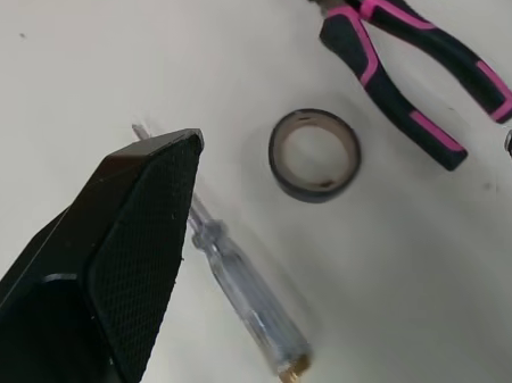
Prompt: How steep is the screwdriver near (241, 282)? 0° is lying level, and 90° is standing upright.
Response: 2°

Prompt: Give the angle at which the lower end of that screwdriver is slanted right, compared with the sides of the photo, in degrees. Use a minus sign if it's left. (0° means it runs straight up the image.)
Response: 33

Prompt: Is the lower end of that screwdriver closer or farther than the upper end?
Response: closer

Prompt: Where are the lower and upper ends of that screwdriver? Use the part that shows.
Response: (303, 375) and (186, 197)

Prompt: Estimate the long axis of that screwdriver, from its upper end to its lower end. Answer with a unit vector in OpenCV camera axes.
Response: (0.56, 0.76, -0.33)

